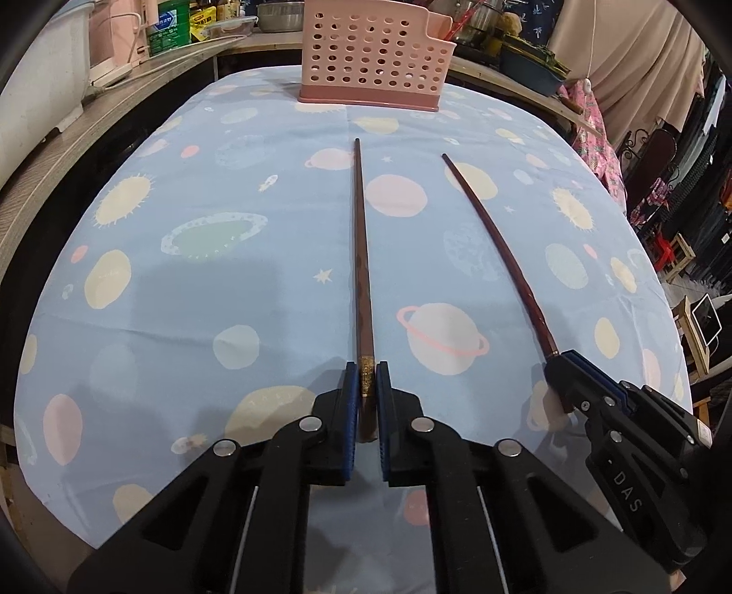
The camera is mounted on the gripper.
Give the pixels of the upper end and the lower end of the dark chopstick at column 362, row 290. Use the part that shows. column 357, row 138 and column 369, row 441
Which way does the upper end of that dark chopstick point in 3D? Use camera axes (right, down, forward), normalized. x=-0.04, y=-0.85, z=0.52
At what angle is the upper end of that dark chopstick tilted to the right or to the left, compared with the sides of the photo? left by 2 degrees
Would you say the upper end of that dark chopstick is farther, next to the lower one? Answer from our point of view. yes
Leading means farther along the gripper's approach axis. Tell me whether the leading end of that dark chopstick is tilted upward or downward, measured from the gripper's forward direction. up
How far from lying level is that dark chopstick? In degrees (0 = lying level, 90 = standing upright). 2 degrees
